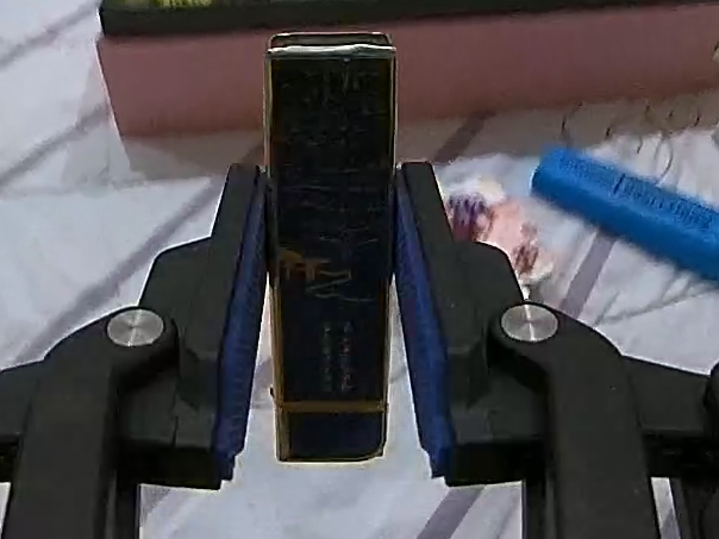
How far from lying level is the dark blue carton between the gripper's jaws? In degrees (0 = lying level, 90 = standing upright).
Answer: 56°
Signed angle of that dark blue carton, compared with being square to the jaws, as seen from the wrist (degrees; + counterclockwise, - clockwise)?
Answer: 0
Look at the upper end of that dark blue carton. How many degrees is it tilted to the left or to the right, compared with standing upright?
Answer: right by 1°
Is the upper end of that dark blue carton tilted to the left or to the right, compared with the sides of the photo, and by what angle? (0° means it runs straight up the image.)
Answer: 0°
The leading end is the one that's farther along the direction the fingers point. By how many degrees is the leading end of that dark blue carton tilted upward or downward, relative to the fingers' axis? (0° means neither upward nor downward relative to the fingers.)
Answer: up by 75°
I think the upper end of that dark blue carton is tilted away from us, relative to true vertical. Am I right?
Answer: yes
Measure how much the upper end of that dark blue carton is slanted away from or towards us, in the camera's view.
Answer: towards by 22°
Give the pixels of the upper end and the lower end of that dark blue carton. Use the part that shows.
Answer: column 332, row 32 and column 329, row 463
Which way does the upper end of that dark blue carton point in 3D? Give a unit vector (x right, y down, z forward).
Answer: x=0.01, y=-0.93, z=-0.36
